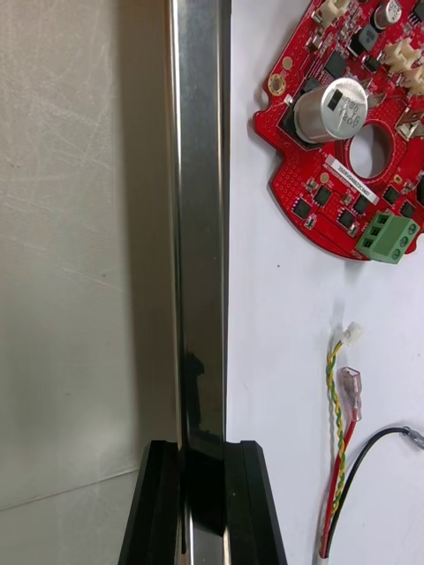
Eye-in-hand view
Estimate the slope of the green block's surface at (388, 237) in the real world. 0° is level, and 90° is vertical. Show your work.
Normal (right, down, forward): (-0.65, -0.31, -0.70)
Up: (0.42, 0.15, -0.90)
Result: 72°
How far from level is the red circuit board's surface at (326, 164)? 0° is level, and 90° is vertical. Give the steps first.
Normal (right, down, forward): (0.23, 0.22, -0.95)
Up: (0.42, 0.15, -0.90)
Result: 12°
